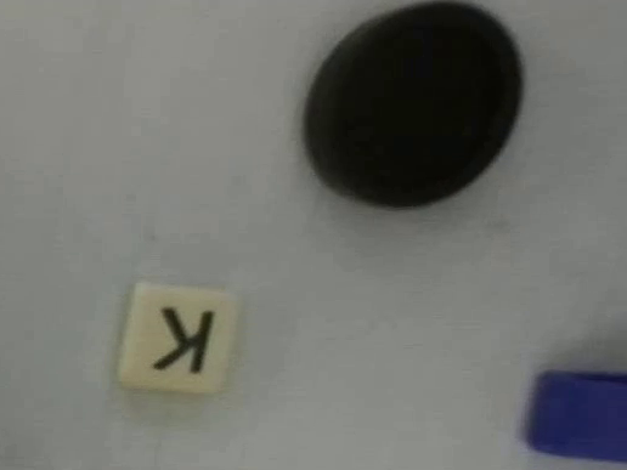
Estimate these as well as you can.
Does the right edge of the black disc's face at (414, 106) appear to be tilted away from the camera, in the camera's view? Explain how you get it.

Normal (right, down, forward): [0.39, 0.14, -0.91]
Result: Yes

